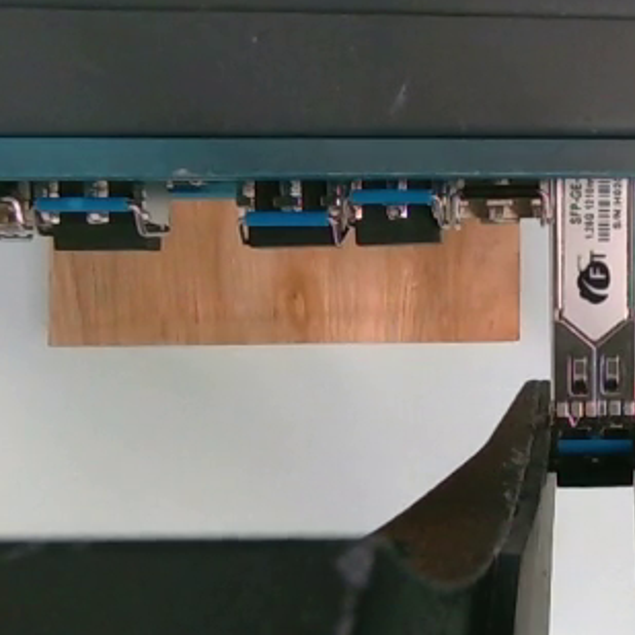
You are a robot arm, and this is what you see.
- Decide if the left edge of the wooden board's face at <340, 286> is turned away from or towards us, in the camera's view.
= Away from us.
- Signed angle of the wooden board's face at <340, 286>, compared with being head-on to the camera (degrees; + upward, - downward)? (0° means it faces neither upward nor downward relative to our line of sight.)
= 4
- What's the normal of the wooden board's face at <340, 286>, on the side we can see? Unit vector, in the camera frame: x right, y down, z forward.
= x=-0.19, y=-0.03, z=-0.98
